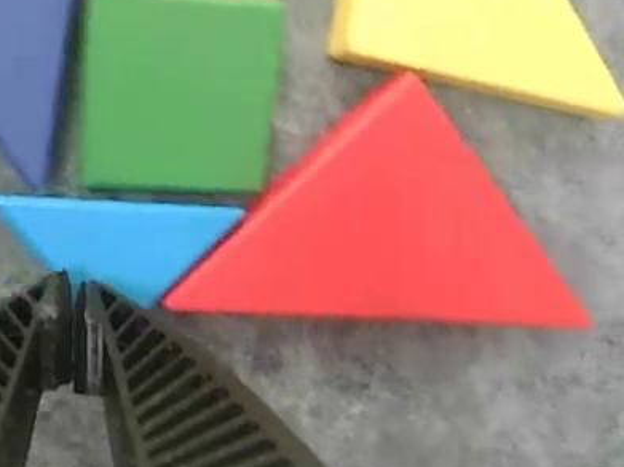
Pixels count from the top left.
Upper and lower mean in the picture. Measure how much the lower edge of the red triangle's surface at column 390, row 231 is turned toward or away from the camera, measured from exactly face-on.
2° away from the camera

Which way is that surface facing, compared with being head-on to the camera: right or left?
right

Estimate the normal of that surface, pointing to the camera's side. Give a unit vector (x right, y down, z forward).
(0.45, 0.03, -0.89)

